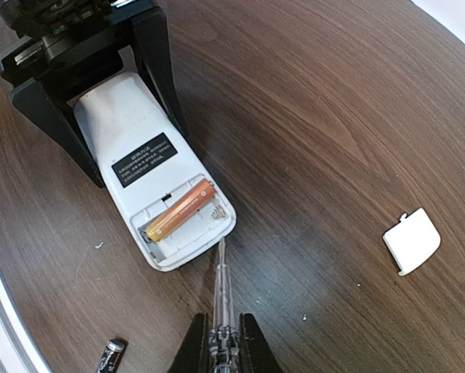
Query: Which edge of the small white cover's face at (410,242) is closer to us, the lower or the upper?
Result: lower
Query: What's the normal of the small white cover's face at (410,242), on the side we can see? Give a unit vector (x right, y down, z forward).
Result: [0.02, -0.48, -0.88]
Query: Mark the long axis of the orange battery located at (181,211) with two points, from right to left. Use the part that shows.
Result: (212,185) and (149,238)
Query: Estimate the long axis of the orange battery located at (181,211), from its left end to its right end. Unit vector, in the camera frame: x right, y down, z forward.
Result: [0.76, -0.63, 0.16]
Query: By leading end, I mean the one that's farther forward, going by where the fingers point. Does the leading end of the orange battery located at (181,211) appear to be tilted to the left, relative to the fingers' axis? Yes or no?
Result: no
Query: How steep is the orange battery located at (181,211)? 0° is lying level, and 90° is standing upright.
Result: 8 deg
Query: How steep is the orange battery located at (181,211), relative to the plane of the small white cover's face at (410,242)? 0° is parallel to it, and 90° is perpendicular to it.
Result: 10 deg
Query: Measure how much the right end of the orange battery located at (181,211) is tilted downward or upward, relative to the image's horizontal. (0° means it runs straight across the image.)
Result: 40 deg up
